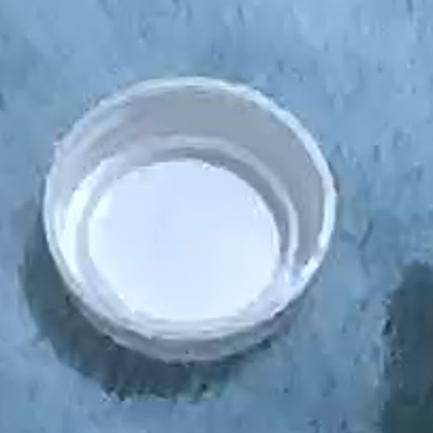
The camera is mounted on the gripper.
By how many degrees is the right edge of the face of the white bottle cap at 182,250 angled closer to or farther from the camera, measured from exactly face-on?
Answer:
5° farther
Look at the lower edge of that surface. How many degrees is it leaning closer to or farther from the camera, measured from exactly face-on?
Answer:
21° closer
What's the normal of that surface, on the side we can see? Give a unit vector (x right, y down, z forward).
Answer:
[0.11, -0.38, -0.92]
